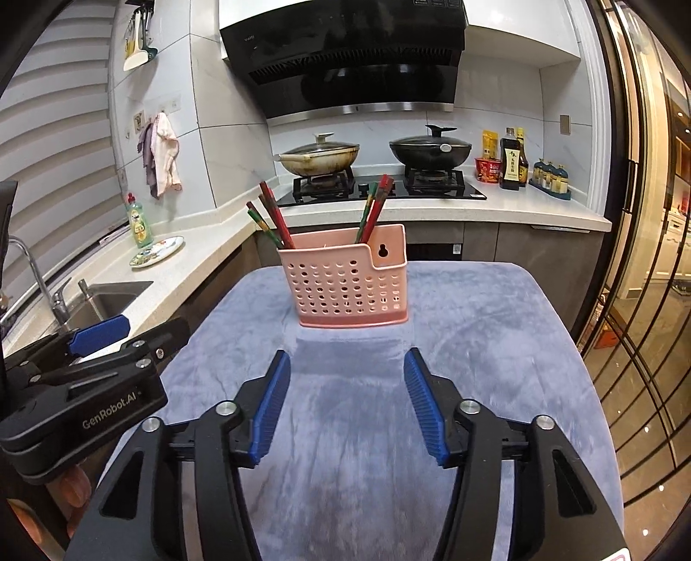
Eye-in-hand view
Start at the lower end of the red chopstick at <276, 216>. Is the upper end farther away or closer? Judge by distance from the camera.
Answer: Closer
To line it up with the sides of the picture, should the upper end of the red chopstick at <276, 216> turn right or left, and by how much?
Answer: Turn it right by 24 degrees
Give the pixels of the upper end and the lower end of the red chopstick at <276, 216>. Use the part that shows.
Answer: <261, 181> and <291, 250>
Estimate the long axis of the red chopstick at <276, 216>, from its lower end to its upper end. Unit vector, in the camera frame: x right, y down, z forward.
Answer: (-0.25, -0.72, -0.64)
